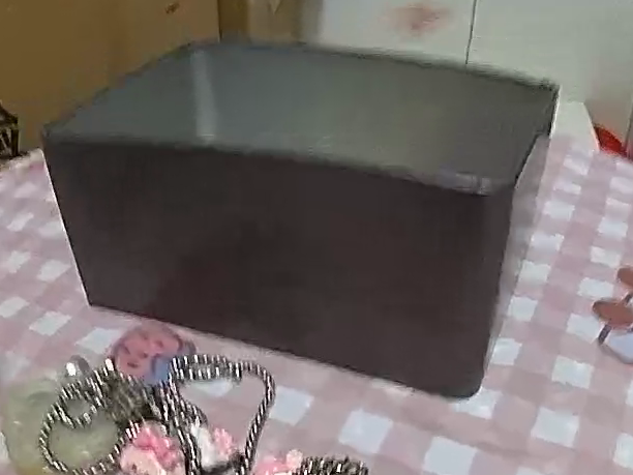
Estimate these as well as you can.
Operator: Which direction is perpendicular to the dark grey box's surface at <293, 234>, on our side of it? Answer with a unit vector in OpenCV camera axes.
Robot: (-0.40, 0.50, -0.77)
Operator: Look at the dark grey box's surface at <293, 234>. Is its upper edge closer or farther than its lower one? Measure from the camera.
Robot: Closer.
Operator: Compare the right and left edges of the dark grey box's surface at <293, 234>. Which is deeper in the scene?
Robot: Left.
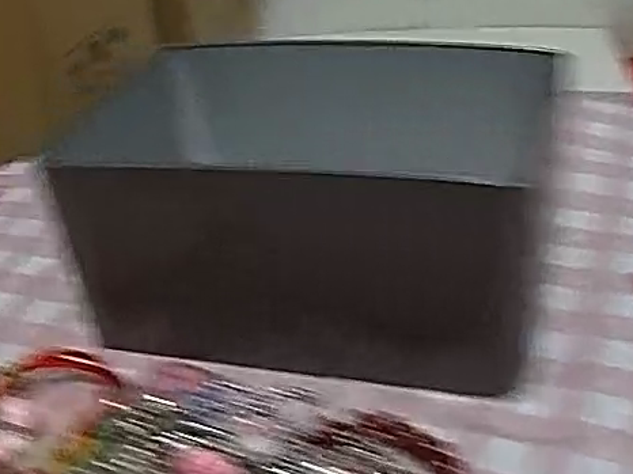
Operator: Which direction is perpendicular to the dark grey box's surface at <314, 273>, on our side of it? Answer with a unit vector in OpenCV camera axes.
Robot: (-0.32, 0.53, -0.78)
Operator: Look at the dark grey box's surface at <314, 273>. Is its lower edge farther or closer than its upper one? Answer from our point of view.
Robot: Farther.
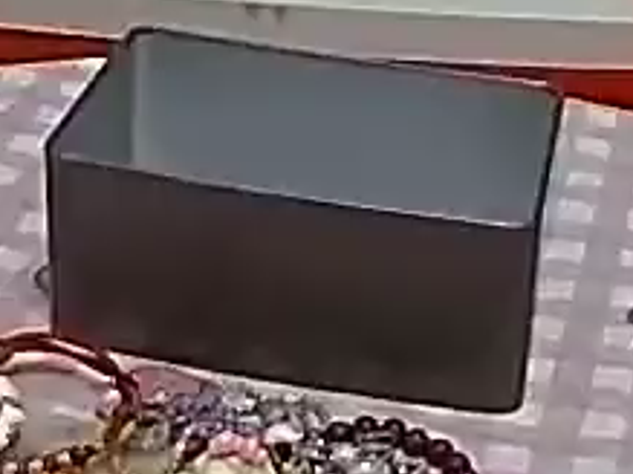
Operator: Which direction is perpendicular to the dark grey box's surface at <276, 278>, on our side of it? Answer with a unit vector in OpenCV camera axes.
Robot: (-0.20, 0.50, -0.84)
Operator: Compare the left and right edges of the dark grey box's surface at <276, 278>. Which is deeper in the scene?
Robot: Left.
